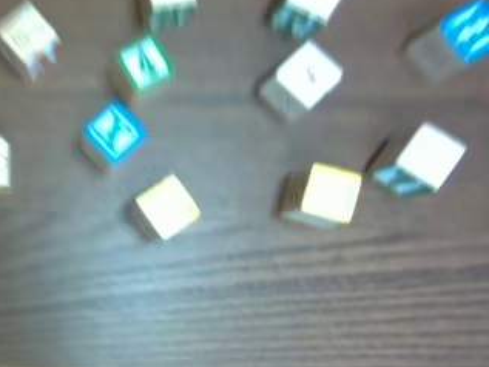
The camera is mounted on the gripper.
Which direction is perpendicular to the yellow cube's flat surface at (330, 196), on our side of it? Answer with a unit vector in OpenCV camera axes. [0.35, -0.15, -0.92]
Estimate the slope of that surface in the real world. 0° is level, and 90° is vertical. 3 degrees
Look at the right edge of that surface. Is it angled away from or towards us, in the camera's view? away from us
